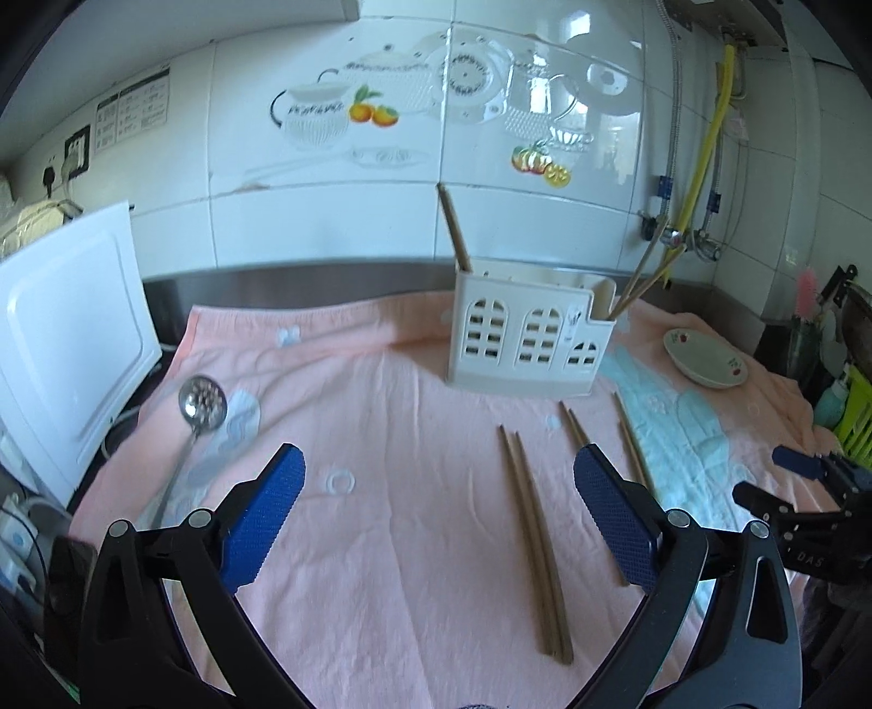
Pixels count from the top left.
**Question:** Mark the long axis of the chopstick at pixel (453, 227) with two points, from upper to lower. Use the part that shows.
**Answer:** (439, 182) and (467, 273)

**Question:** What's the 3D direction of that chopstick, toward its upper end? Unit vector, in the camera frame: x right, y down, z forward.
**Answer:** [-0.29, -0.68, -0.68]

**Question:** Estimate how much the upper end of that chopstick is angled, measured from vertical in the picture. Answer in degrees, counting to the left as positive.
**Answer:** 17

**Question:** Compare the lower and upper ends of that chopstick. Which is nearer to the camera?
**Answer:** Upper

